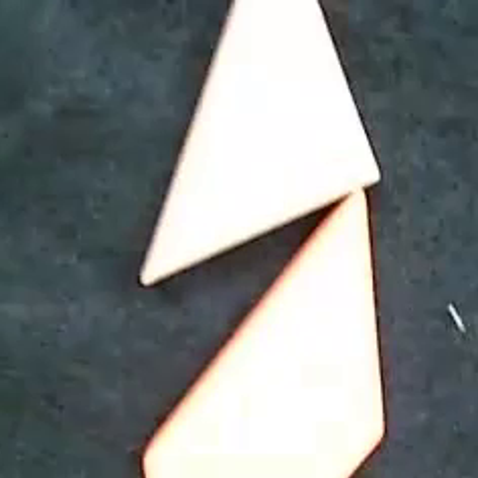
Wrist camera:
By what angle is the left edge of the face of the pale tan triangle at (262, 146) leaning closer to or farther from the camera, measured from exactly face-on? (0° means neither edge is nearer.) closer to the camera by 2°
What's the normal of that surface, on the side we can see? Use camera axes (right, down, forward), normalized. [0.01, 0.11, -0.99]
